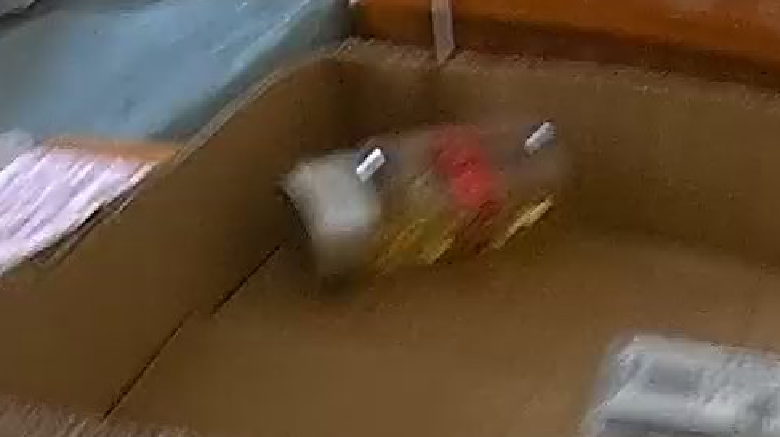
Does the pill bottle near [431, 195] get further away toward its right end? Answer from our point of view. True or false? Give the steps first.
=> Ends: right [567, 162]; left [296, 232]
Axis, left to right (right, down, forward): (0.90, -0.26, 0.36)
Result: true
